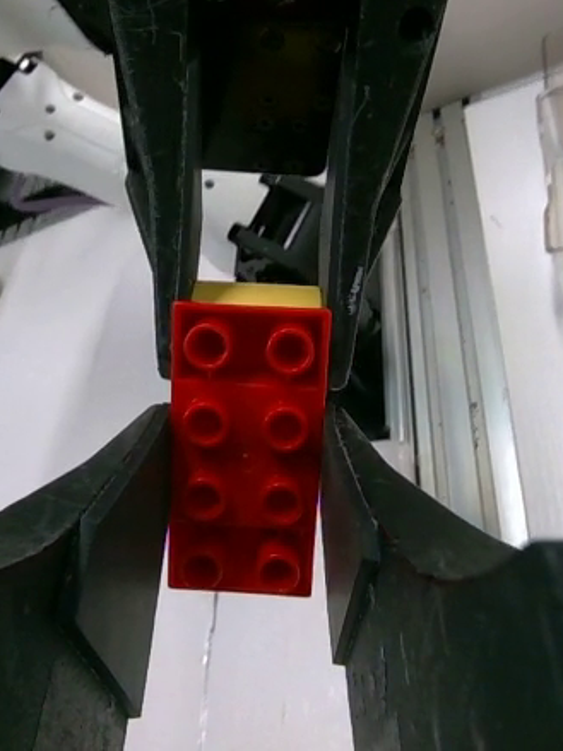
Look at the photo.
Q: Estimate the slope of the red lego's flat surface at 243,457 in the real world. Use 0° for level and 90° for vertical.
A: 52 degrees
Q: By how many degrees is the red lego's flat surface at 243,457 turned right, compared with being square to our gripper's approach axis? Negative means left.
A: 0
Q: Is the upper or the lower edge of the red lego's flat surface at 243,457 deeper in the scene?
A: lower
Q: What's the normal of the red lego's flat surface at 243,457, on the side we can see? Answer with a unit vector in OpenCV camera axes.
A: (0.01, 0.19, -0.98)
